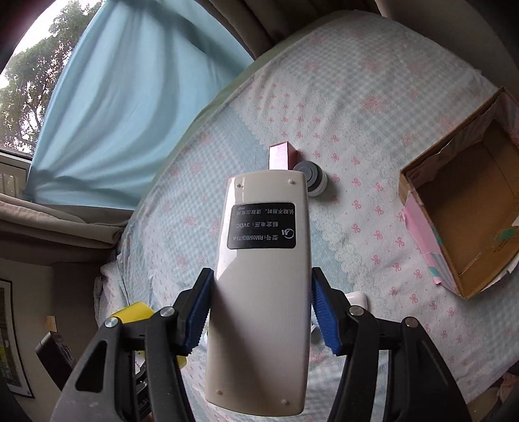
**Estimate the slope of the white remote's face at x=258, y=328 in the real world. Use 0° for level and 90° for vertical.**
33°.

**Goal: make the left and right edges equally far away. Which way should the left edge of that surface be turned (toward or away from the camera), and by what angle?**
Turn it 7° toward the camera.

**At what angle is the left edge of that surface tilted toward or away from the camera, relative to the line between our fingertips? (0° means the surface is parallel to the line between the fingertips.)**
6° away.

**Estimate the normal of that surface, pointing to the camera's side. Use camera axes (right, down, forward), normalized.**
x=-0.11, y=-0.52, z=-0.85

